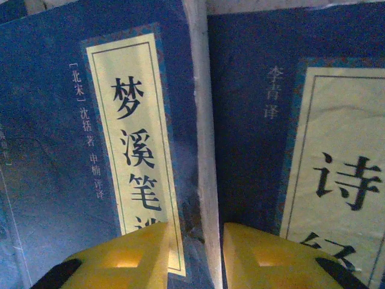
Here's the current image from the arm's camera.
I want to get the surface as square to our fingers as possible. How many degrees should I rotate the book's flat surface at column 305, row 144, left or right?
Turn it right by 25°.

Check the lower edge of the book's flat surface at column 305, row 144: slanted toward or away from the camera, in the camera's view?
Away from the camera.

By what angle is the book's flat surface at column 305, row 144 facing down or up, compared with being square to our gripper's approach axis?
Up by 11°.

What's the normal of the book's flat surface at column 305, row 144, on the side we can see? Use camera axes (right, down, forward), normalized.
[-0.42, 0.24, -0.88]

